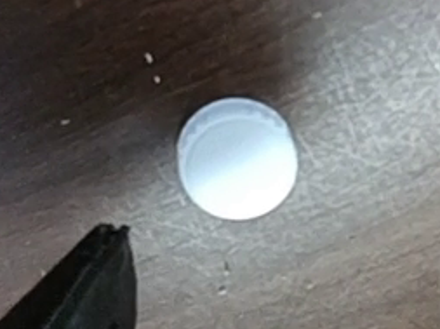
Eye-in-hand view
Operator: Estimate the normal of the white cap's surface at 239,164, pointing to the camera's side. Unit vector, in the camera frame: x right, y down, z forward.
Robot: (0.08, 0.39, -0.92)
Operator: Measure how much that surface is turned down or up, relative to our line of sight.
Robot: down by 23 degrees
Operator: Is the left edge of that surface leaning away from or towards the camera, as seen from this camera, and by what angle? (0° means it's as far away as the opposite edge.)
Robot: towards by 7 degrees
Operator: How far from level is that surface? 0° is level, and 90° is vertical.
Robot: 2 degrees
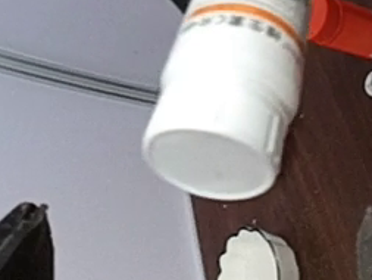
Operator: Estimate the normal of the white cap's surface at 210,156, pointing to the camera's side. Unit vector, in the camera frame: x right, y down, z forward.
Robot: (-0.26, 0.79, -0.55)
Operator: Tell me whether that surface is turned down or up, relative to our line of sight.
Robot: down
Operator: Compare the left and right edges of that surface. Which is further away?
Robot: left
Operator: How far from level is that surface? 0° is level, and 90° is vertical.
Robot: 69 degrees
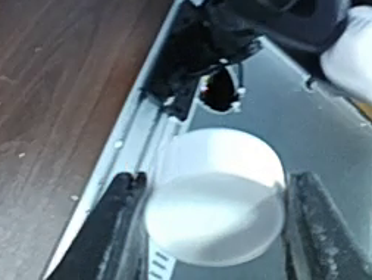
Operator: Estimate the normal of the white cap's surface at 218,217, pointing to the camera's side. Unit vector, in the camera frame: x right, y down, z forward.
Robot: (-0.04, 0.43, -0.90)
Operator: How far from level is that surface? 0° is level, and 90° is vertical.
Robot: 62 degrees
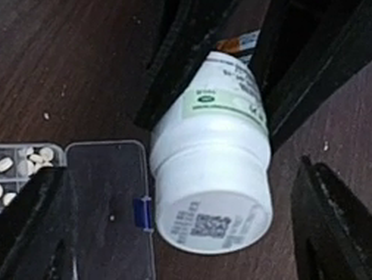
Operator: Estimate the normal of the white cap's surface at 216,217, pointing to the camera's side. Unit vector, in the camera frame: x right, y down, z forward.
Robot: (-0.06, 0.67, -0.74)
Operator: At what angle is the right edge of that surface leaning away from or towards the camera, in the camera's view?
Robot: towards by 1 degree
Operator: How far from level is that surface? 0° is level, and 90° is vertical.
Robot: 62 degrees
